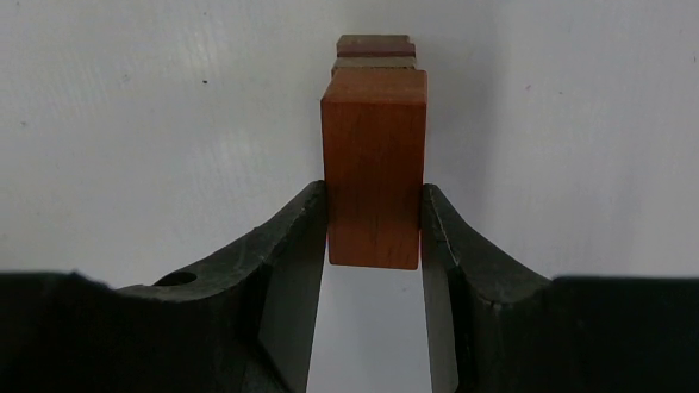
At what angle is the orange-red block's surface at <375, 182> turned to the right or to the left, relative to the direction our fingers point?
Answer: To the left by 2 degrees.
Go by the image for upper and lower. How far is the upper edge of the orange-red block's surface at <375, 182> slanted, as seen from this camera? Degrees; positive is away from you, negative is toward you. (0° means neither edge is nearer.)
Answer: -30
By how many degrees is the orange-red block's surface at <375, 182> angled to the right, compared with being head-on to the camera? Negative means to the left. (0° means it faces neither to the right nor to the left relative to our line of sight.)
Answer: -4
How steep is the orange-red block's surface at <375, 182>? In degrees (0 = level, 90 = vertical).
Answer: 2 degrees.
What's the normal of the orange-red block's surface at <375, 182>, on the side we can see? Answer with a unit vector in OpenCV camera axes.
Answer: x=-0.11, y=0.52, z=-0.84
